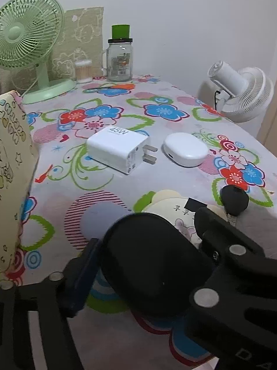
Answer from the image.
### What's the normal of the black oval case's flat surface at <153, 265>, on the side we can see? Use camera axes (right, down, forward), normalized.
(-0.30, -0.59, -0.74)

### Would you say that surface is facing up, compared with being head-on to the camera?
yes

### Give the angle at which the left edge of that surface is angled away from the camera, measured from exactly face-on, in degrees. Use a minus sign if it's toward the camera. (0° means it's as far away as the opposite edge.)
14

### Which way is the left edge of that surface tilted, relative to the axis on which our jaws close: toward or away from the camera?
away from the camera

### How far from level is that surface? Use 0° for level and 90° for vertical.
19°

